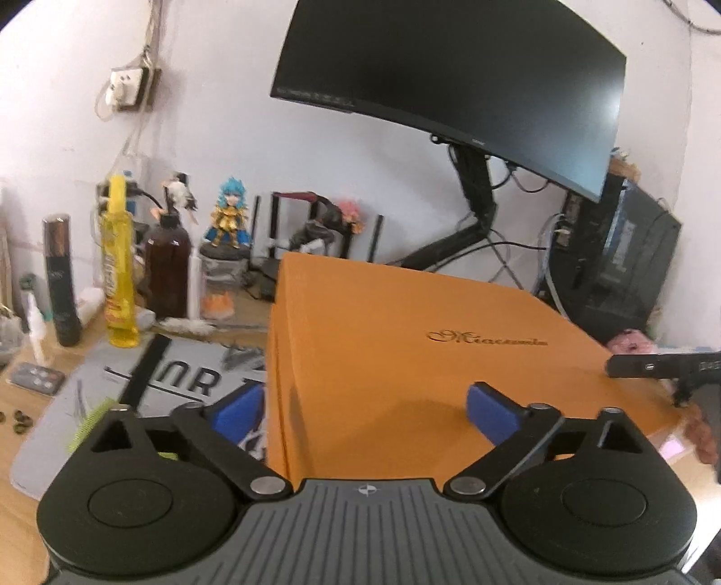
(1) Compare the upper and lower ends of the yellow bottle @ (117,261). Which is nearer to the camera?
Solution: The upper end.
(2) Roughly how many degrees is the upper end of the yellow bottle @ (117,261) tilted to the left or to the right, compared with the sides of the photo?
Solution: 3 deg to the left.
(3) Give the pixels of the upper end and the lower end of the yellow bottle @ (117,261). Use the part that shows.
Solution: (118,174) and (127,348)
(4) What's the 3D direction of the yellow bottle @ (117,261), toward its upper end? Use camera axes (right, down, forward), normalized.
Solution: [0.18, -0.92, -0.35]
